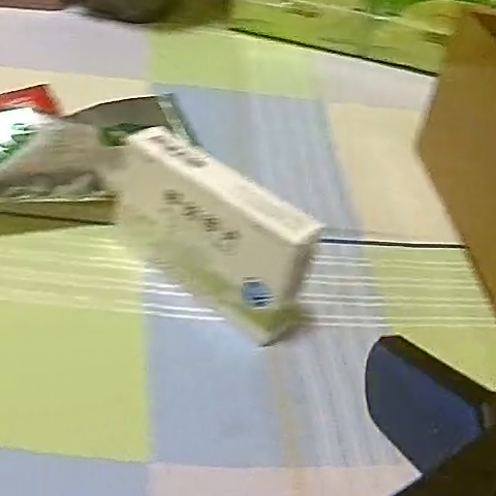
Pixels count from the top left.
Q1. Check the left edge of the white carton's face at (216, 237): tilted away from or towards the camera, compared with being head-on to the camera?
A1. away

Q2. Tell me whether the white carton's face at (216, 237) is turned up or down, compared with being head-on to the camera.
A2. down

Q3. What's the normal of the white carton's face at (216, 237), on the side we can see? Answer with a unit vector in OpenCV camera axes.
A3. [-0.58, 0.34, -0.74]

